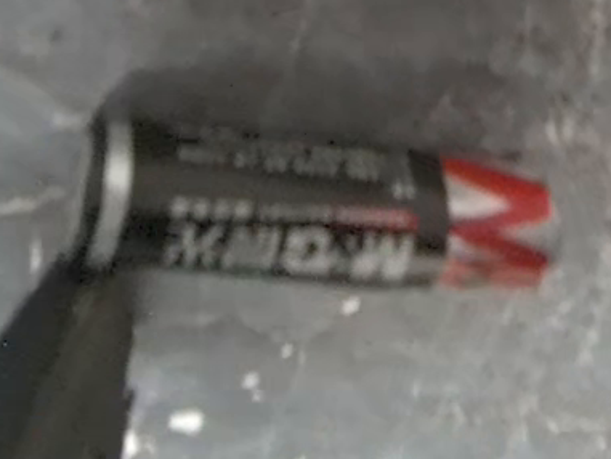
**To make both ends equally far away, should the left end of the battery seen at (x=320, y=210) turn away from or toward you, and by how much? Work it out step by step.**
Ends: left (x=82, y=182); right (x=555, y=238)
Axis, right to left (right, down, forward): (-0.95, -0.11, -0.30)
Result: Turn it 19° away from me.

